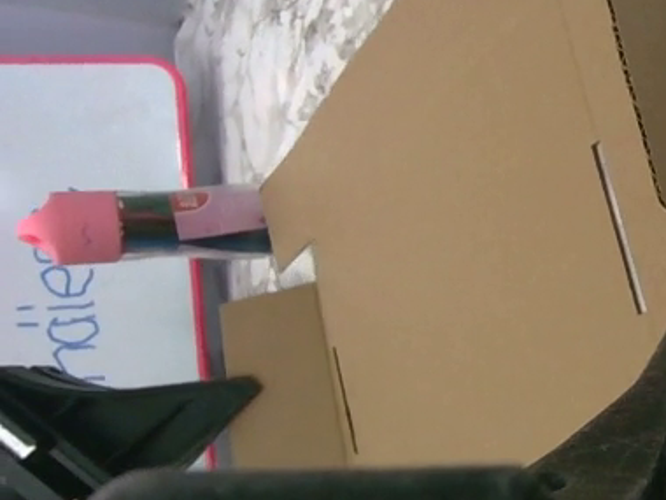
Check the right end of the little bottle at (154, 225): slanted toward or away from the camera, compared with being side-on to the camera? Away
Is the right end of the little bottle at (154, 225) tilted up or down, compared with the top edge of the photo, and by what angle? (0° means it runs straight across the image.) 3 degrees up
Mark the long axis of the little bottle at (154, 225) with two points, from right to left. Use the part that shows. (268, 220) and (17, 232)
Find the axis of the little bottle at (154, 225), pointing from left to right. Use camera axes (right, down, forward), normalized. (0.94, -0.08, 0.32)
